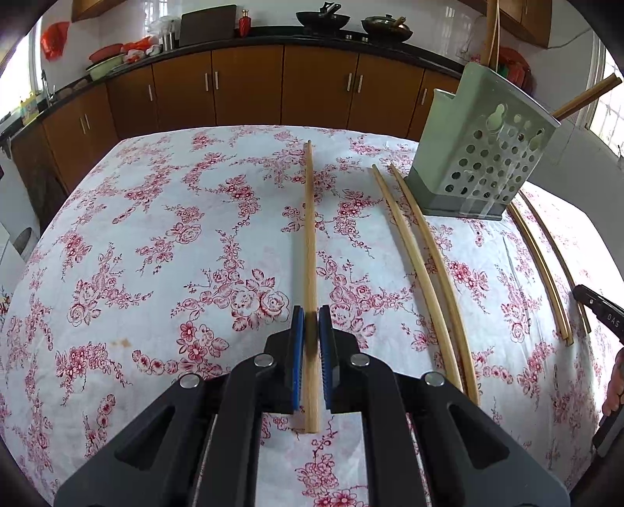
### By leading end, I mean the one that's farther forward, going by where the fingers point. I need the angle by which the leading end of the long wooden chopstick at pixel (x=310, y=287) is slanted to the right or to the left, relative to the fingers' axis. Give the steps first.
Ends: upper (x=309, y=140); lower (x=312, y=433)
Axis, lower to upper (right, down, forward): x=-0.01, y=-0.79, z=0.62
Fingers: x=-0.01, y=-0.26, z=0.96
Result: 1 degree left

